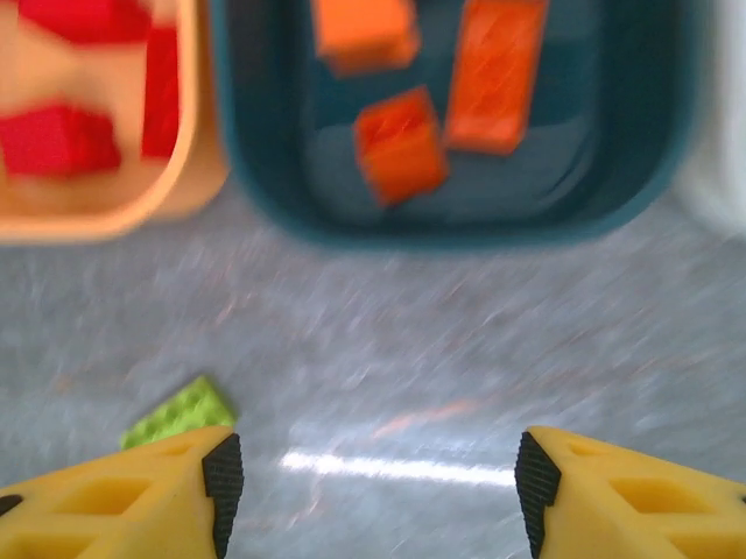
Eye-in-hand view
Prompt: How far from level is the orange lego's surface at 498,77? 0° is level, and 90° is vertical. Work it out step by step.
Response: Normal (right, down, forward): x=-0.19, y=0.11, z=-0.98
Up: x=-0.17, y=0.11, z=-0.98
Result: 1°

